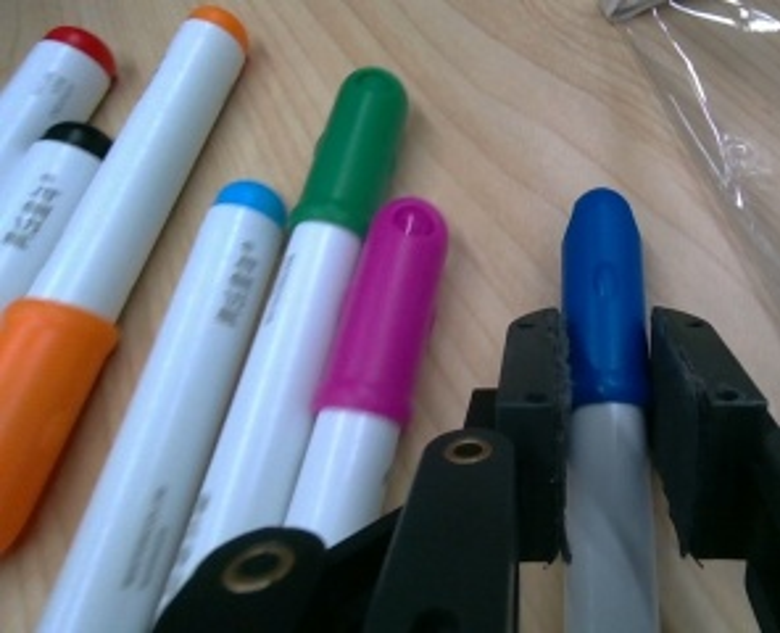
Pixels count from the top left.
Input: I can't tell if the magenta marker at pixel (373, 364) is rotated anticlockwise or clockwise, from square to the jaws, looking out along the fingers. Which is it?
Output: Clockwise.
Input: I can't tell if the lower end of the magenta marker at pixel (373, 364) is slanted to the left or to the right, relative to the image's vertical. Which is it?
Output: To the left.
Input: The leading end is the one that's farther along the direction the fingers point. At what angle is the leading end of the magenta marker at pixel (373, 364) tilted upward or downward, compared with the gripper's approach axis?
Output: 49° upward.
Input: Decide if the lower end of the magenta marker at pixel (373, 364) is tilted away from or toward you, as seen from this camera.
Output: Toward me.
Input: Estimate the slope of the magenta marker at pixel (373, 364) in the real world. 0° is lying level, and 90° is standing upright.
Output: 3°.
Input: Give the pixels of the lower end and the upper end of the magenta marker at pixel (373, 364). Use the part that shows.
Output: (329, 544) and (415, 198)
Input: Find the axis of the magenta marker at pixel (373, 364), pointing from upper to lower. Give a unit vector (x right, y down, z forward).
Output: [-0.22, 0.92, -0.34]
